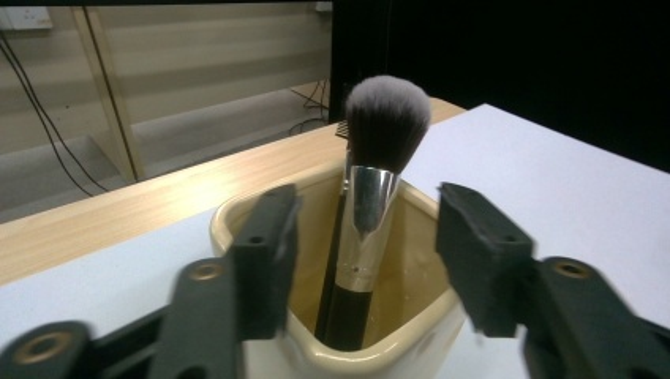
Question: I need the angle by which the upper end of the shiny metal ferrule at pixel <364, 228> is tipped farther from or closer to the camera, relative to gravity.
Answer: 30 degrees farther from the camera

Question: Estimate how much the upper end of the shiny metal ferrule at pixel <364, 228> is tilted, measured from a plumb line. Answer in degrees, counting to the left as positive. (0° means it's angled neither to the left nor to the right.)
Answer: 0

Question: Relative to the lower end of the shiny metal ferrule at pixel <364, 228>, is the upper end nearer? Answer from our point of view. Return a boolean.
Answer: true

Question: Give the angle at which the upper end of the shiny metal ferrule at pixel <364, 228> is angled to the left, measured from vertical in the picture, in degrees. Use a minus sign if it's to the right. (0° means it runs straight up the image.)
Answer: -11

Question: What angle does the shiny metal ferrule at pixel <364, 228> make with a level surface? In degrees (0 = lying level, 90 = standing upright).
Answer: 60 degrees

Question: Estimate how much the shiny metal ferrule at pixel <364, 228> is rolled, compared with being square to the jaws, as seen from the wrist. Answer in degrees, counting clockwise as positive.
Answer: 10

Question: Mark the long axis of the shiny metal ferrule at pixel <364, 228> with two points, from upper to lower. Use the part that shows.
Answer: <375, 168> and <351, 290>

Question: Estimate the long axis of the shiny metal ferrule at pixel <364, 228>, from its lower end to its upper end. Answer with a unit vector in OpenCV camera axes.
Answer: [0.18, -0.98, -0.12]

